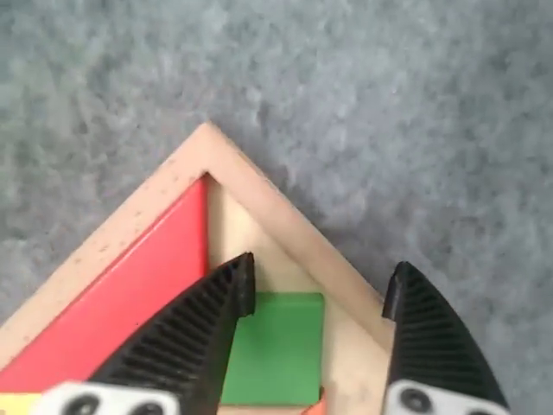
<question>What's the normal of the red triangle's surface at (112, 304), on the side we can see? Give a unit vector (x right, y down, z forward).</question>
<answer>(-0.02, 0.20, -0.98)</answer>
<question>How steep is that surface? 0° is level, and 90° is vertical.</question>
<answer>3°.</answer>
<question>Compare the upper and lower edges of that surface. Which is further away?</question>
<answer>Lower.</answer>
